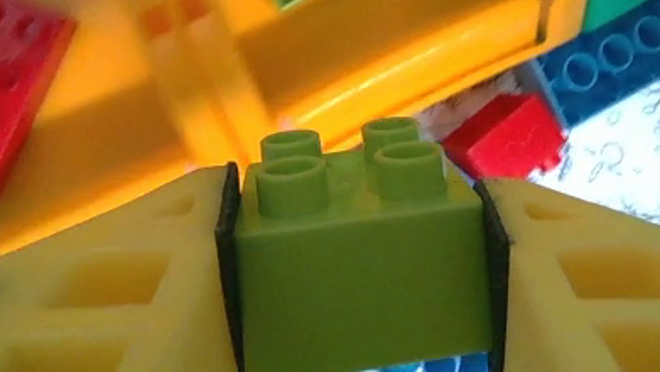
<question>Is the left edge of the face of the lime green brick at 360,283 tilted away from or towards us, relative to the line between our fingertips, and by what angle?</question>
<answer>6 degrees towards us.</answer>
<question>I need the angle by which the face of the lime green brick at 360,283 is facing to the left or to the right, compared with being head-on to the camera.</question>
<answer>7 degrees to the right.</answer>
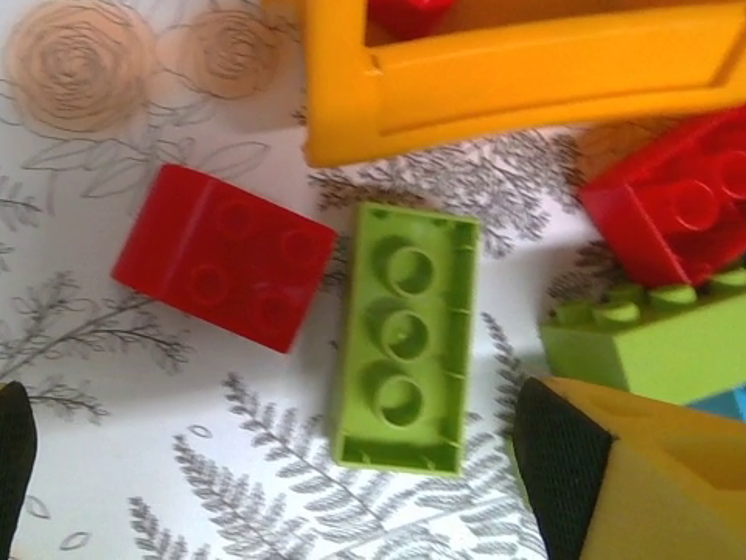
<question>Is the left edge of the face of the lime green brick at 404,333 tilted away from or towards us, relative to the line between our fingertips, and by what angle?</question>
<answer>6 degrees towards us.</answer>
